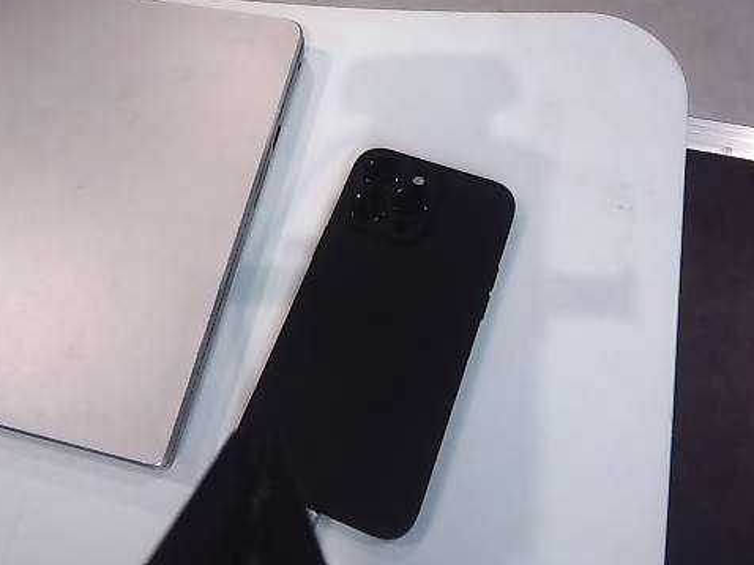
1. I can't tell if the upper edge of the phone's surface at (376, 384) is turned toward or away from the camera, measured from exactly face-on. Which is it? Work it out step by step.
Normal (right, down, forward): x=-0.03, y=-0.31, z=-0.95
Result: away
